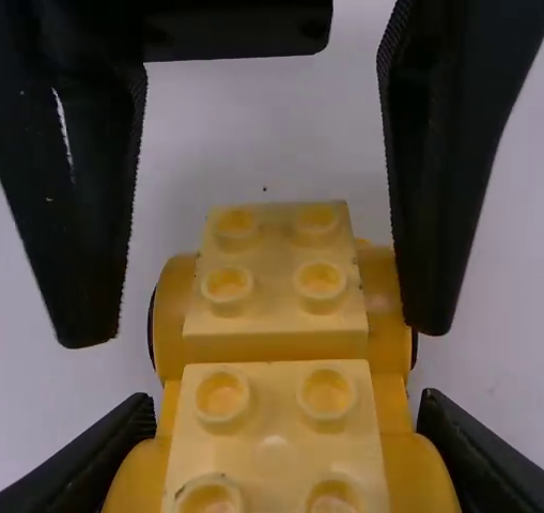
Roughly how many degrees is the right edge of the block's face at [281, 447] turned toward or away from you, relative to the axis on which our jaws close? toward by 1°
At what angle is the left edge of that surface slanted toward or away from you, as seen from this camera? away by 2°
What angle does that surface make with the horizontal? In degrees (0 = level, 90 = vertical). 3°
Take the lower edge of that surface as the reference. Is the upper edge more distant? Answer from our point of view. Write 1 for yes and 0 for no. 1
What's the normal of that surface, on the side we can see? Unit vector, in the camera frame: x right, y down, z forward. [-0.06, -0.67, -0.74]
